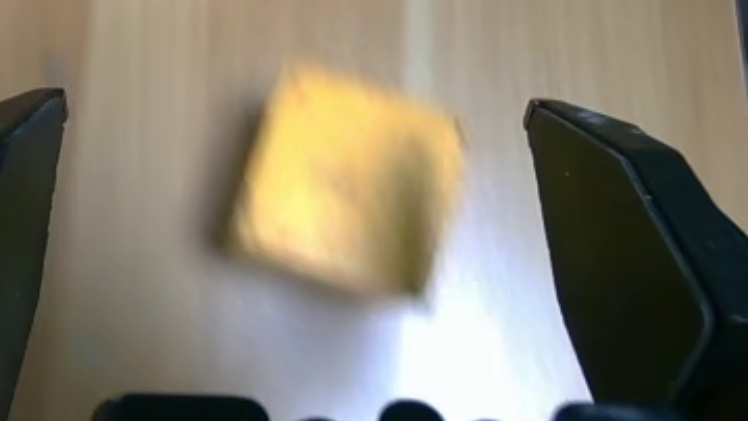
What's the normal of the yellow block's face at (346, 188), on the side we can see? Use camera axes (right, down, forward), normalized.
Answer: x=0.19, y=-0.21, z=-0.96
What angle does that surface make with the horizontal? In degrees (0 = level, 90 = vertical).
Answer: 2°
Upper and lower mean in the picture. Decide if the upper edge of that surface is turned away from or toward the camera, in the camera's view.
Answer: away from the camera
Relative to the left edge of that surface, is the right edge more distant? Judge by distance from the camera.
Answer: yes
